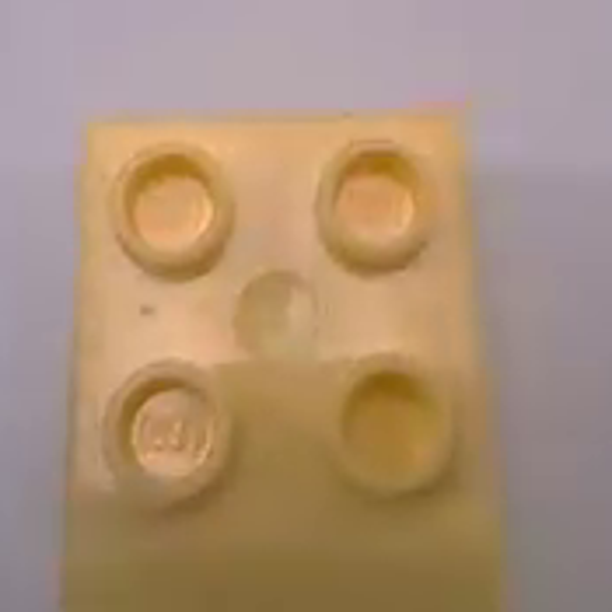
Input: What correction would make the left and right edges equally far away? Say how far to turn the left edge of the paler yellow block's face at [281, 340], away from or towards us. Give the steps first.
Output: Normal (right, down, forward): (0.00, -0.10, -0.99)
Result: turn it 1 deg towards us
